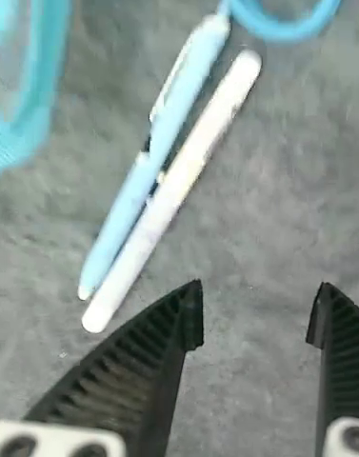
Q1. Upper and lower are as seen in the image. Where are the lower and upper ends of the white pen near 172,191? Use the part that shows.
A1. 87,331 and 255,52

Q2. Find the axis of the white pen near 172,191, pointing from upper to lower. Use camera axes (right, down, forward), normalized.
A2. [-0.51, 0.83, 0.23]

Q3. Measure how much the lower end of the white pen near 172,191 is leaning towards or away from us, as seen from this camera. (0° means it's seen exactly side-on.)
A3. away by 11 deg

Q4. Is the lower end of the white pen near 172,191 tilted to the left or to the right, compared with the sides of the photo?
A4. left

